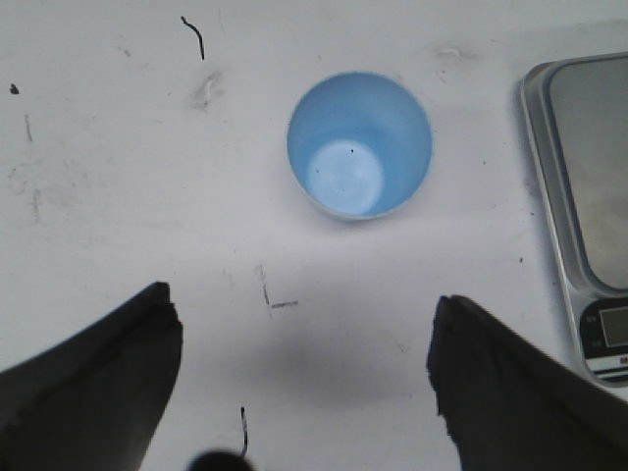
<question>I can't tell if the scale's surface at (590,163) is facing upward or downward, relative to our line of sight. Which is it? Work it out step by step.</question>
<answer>Normal (right, down, forward): x=0.00, y=-0.10, z=-1.00
Result: up</answer>
